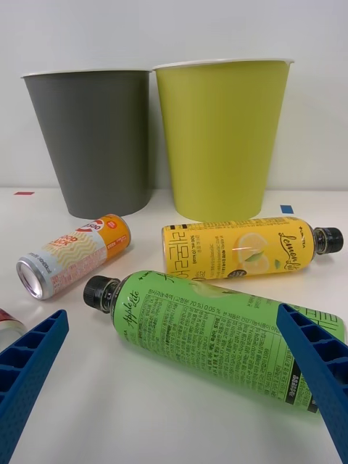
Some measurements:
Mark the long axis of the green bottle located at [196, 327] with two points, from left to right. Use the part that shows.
[88, 280] and [323, 383]
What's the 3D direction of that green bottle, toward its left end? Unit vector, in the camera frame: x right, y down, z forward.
[-0.86, -0.25, 0.43]
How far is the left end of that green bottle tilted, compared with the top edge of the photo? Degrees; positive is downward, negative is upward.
-24
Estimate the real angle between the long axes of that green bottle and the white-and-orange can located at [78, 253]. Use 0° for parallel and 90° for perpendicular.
87°
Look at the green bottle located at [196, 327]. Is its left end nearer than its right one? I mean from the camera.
nope
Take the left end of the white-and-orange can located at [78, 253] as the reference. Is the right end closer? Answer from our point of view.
nope
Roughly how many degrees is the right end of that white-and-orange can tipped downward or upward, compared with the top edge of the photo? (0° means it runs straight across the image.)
up by 31°
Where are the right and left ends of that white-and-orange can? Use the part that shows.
[127, 225] and [24, 285]
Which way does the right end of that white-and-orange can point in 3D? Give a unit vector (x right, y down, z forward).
[0.55, -0.41, 0.73]
